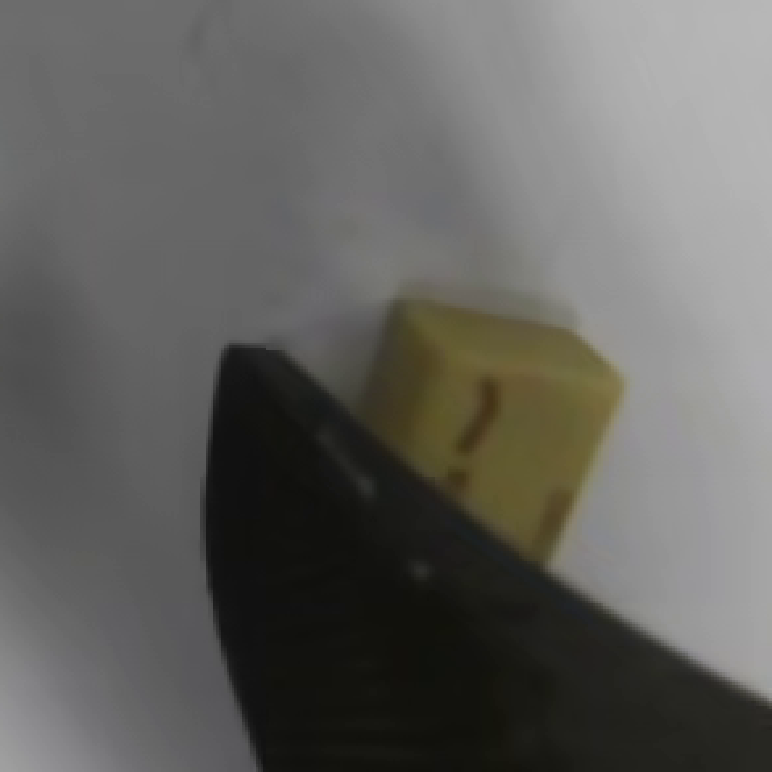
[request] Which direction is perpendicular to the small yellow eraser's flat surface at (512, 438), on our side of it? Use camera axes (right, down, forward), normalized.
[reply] x=0.26, y=0.49, z=-0.83
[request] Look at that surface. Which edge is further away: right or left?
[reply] Right
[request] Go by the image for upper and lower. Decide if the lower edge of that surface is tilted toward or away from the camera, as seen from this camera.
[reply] Away
